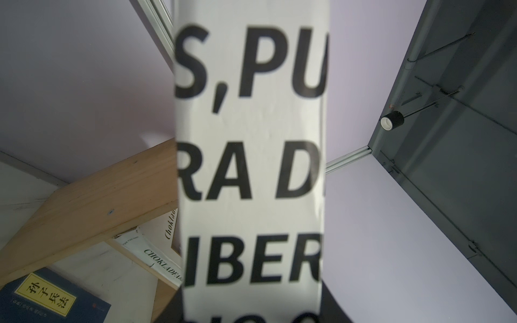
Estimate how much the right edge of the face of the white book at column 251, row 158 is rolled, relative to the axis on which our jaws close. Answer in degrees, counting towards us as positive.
-2
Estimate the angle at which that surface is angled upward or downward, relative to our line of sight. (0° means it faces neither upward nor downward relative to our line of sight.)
6 degrees down
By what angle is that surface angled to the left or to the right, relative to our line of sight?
2 degrees right
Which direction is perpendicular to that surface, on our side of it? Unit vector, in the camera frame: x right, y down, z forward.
[0.08, 0.12, -0.99]
